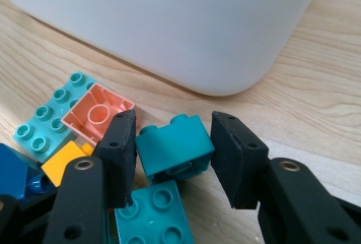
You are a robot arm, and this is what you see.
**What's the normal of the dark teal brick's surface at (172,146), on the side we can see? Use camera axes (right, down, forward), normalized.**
[0.04, -0.51, -0.86]

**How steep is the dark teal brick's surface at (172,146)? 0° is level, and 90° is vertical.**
5°.

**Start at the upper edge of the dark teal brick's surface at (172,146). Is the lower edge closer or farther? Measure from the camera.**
Closer.

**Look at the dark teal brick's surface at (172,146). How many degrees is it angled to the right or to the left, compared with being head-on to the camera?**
1° right.

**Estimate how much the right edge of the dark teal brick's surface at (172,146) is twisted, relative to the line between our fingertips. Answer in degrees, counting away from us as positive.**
-4

